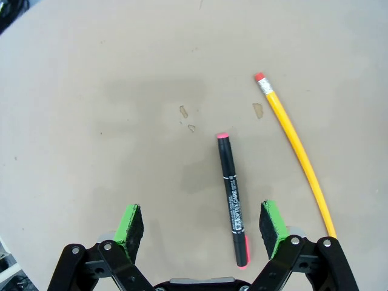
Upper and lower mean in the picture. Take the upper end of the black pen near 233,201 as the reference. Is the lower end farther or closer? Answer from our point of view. Farther
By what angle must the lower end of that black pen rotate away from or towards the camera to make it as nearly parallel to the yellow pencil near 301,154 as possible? 0 degrees
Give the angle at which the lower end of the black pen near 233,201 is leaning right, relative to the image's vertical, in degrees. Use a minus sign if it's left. 9
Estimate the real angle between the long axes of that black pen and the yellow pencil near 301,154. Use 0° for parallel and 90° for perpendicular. 21 degrees
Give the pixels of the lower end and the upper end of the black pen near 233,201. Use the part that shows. 243,268 and 222,133
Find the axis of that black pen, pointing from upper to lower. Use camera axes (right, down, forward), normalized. (0.20, 0.96, 0.17)
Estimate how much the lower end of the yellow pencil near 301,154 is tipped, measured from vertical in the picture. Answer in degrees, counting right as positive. 25
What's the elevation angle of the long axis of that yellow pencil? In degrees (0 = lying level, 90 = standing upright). 0 degrees
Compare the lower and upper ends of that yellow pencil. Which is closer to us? Upper
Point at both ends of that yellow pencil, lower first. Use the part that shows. 334,238 and 257,73
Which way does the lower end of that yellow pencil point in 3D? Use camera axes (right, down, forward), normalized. (0.54, 0.83, 0.14)
